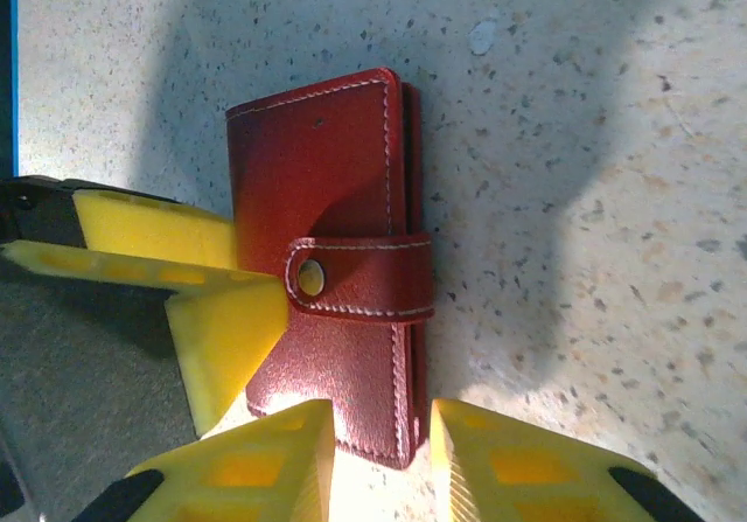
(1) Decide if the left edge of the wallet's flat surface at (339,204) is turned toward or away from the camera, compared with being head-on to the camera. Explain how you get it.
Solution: Normal (right, down, forward): (-0.61, 0.10, -0.79)
Result: away from the camera
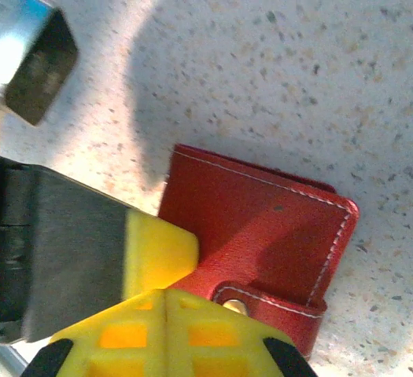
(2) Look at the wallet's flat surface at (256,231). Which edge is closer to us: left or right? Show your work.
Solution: Normal (right, down, forward): (-0.44, -0.04, -0.90)
Result: the right edge
